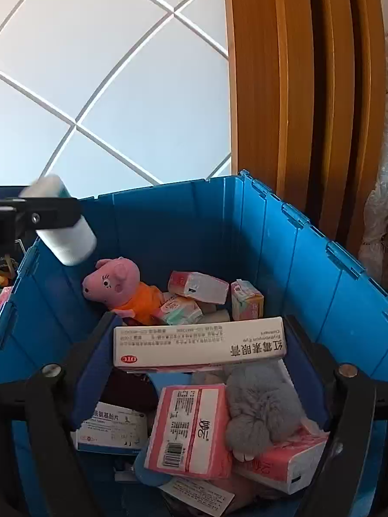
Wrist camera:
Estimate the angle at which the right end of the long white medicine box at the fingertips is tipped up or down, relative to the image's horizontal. Up by 6°.
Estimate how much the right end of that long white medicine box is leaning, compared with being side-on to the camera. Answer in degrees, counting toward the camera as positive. -4
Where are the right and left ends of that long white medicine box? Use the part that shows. (284,334) and (112,352)
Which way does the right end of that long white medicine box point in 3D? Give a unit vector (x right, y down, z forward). [0.99, -0.08, 0.08]
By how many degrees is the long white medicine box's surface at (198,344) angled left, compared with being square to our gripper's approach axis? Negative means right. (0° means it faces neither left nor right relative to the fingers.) -3
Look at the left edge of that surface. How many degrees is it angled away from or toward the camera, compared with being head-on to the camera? Toward the camera by 3°.
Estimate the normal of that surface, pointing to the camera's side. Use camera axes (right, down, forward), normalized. [0.04, -0.41, -0.91]
